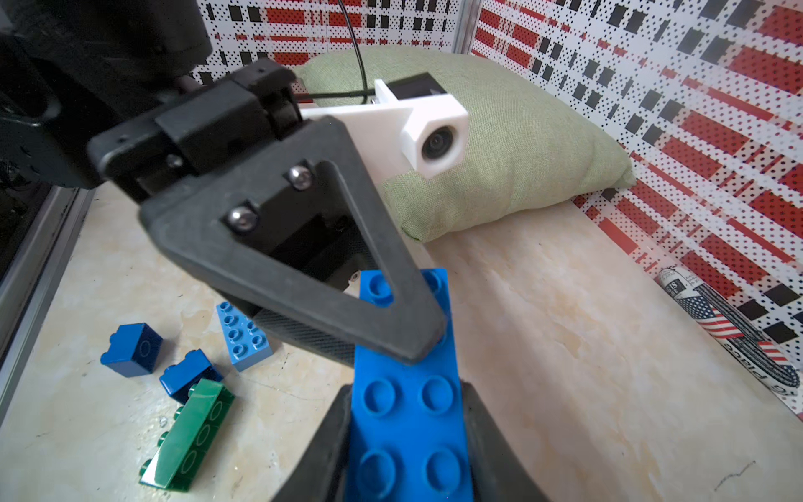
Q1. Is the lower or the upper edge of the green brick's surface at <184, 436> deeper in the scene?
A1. upper

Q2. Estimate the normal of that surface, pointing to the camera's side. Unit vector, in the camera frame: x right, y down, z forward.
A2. x=0.17, y=-0.64, z=-0.75

